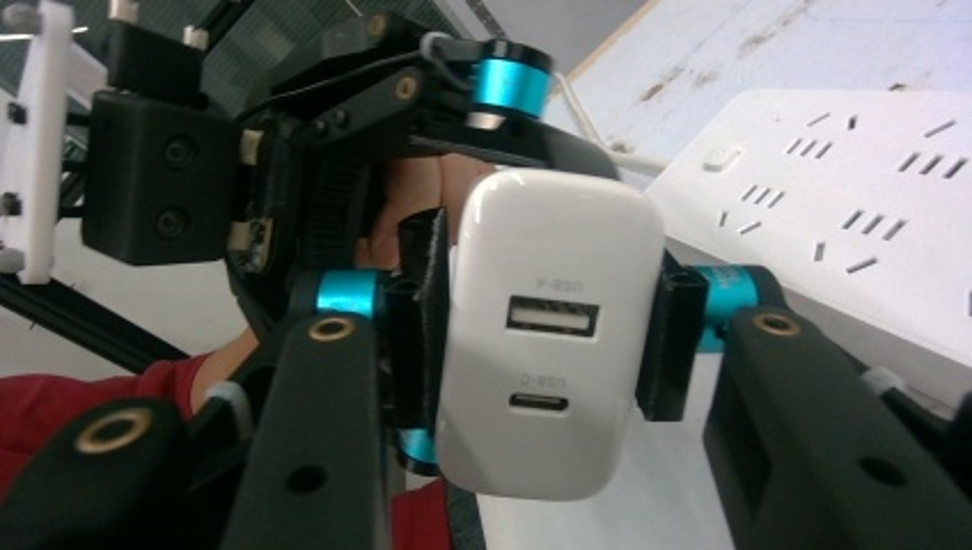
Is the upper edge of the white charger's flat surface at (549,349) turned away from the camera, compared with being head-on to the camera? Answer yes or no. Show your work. Normal (right, down, forward): x=-0.01, y=0.14, z=-0.99
Result: No
